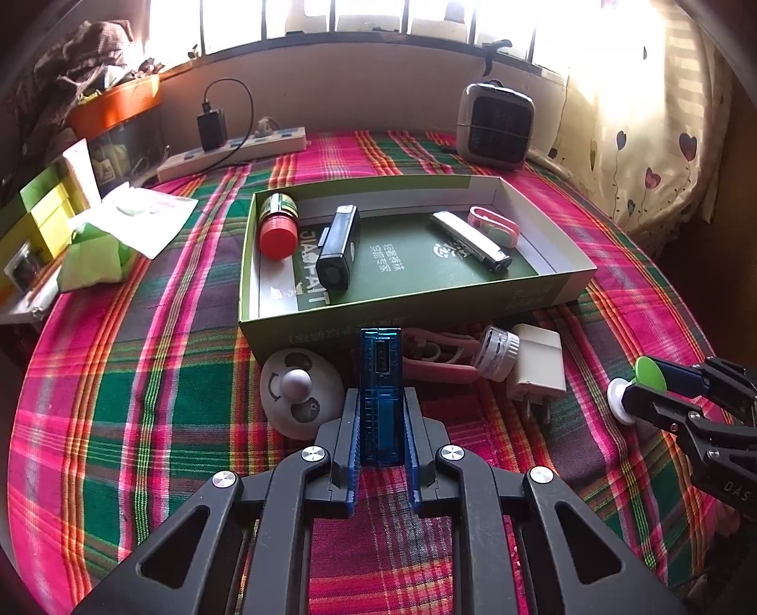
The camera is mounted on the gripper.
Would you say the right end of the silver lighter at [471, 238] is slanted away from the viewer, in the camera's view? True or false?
False.

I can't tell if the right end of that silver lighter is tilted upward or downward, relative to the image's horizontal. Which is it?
Down.

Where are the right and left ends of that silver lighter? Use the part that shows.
[506, 268] and [434, 211]

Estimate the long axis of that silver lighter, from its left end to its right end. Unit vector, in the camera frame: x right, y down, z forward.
[0.52, 0.66, -0.54]

